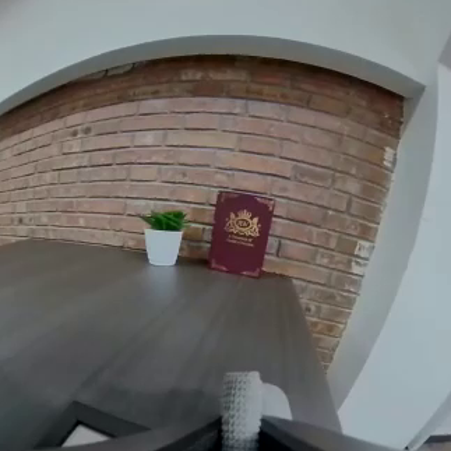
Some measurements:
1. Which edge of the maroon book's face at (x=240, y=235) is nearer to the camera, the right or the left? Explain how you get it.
Normal (right, down, forward): [-0.23, -0.01, -0.97]
Result: The right edge.
